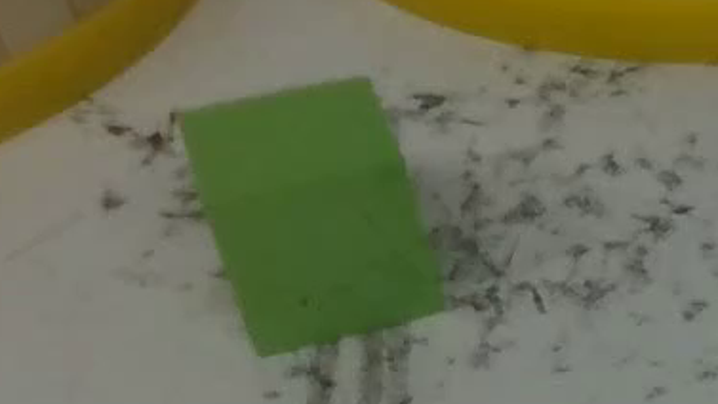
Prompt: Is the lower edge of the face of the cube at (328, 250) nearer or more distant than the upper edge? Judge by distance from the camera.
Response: more distant

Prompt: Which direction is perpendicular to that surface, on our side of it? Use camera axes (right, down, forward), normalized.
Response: [0.13, 0.49, -0.86]

